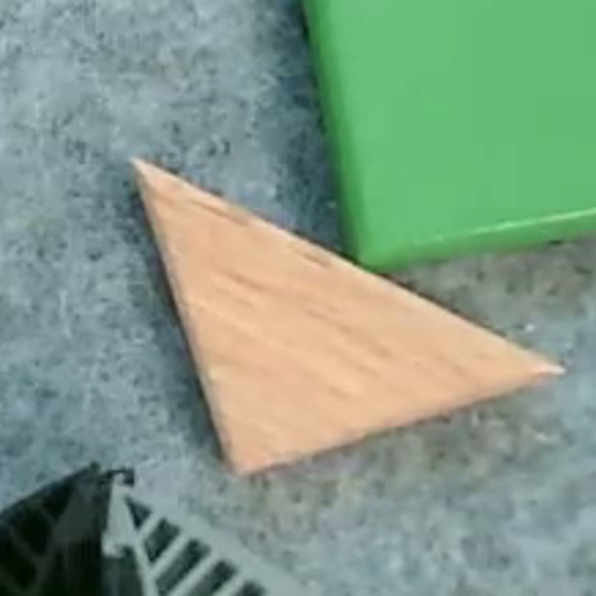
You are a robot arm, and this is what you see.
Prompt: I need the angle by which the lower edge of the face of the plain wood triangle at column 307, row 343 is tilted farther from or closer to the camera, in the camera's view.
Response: 3° closer to the camera

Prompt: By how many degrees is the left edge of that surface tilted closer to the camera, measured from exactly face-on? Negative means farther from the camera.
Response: 3

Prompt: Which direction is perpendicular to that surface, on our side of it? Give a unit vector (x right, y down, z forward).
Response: (0.05, -0.09, -0.99)

